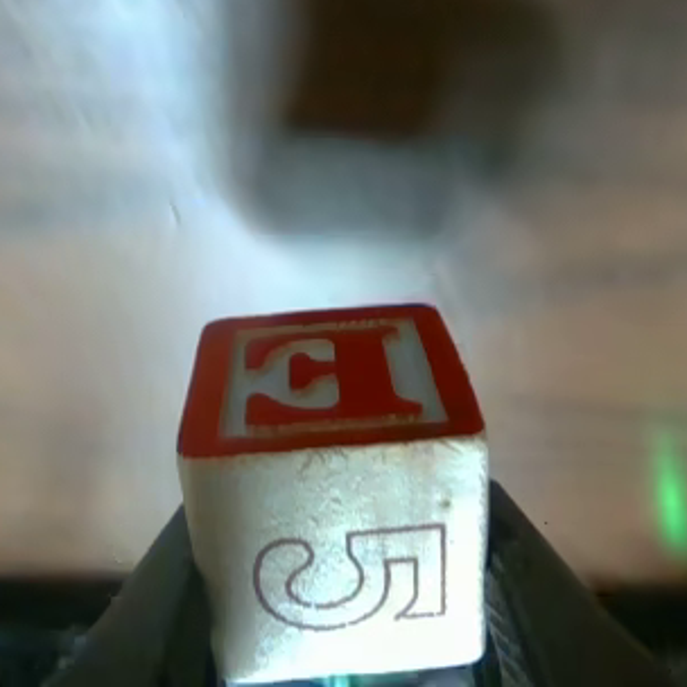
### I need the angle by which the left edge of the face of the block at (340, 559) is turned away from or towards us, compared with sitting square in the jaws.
Towards by 3°

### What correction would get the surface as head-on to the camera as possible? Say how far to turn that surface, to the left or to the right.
Turn it left by 5°

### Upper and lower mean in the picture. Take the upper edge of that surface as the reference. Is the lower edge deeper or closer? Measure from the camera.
Deeper

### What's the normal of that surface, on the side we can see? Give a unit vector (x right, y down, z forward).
(0.07, 0.41, -0.91)

